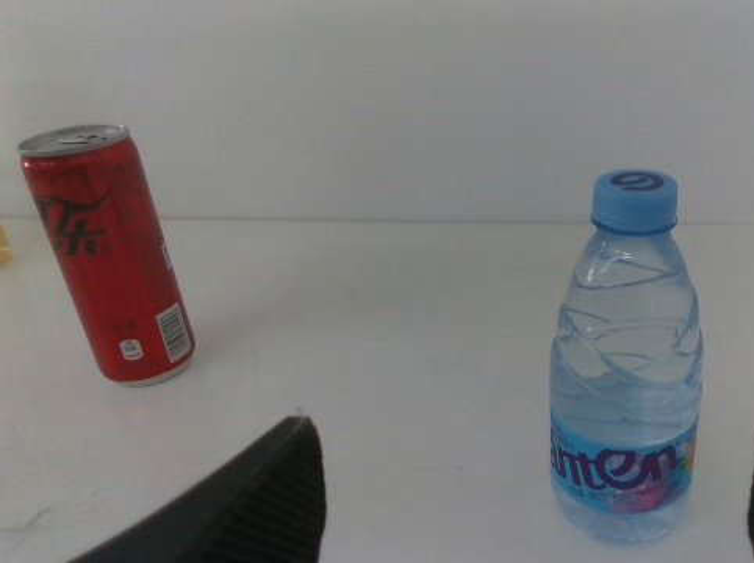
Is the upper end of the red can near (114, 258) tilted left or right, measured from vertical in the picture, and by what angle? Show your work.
Ends: upper (69, 128); lower (156, 381)
Result: left by 19 deg
